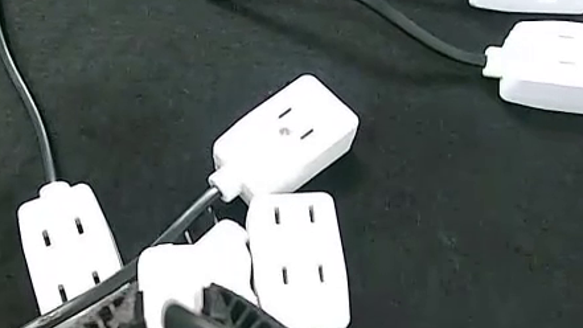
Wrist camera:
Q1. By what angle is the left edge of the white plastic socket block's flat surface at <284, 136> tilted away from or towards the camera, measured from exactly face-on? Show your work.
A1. Normal (right, down, forward): x=-0.02, y=-0.44, z=-0.90
Result: away from the camera by 2 deg

